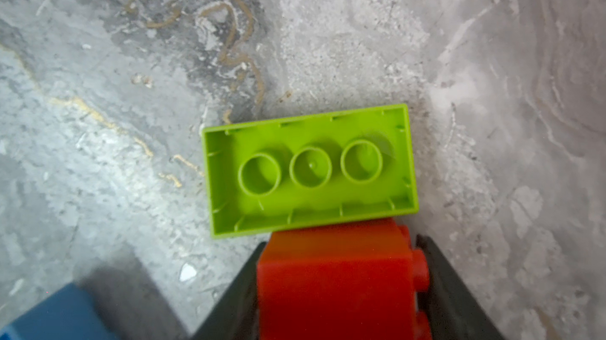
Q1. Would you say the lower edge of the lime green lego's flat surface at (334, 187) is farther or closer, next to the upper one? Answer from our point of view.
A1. Farther.

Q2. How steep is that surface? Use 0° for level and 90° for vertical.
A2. 2 degrees.

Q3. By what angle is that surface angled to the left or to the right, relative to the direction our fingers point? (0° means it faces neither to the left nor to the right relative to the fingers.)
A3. Left by 2 degrees.

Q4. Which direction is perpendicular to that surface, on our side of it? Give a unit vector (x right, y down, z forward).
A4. [-0.15, 0.19, -0.97]

